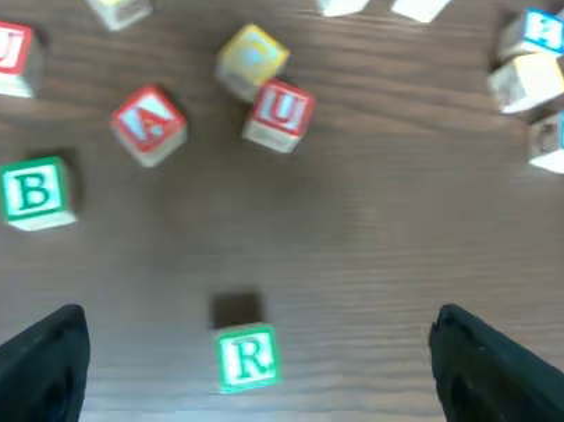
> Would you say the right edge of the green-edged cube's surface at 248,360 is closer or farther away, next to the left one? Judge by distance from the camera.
Farther away
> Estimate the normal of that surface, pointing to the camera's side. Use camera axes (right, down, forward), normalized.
[0.25, -0.16, -0.95]
